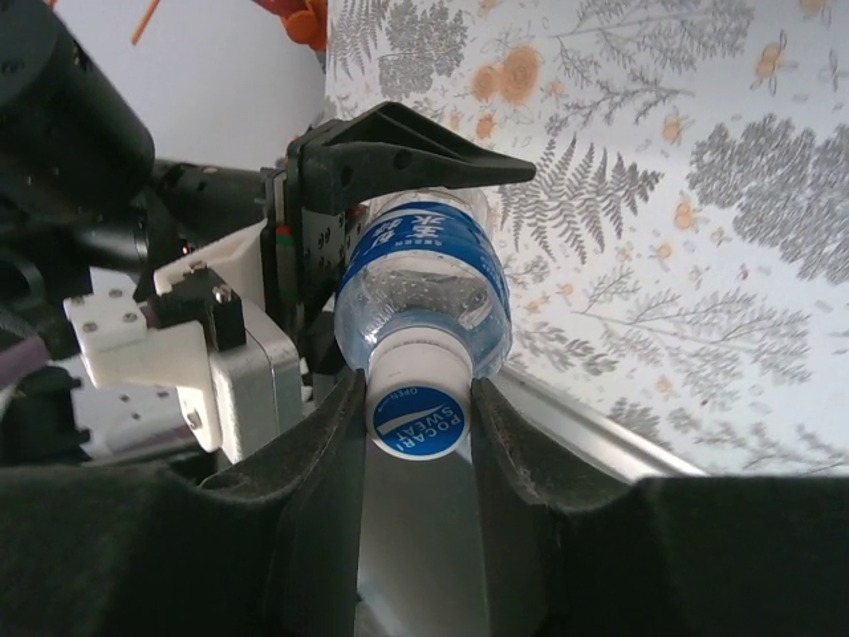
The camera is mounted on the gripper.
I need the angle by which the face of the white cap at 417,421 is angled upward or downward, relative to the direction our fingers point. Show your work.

Normal (right, down, forward): [0.05, 0.38, -0.93]
Fingers: [0.01, -0.77, 0.64]
Result: Upward by 28°

